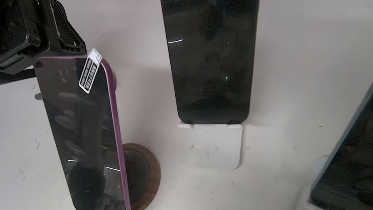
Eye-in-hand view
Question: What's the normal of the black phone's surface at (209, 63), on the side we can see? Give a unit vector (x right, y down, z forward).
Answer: (-0.25, 0.46, -0.85)

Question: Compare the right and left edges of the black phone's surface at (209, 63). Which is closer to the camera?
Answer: The right edge

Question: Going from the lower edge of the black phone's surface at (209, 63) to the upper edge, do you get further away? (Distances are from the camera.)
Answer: No

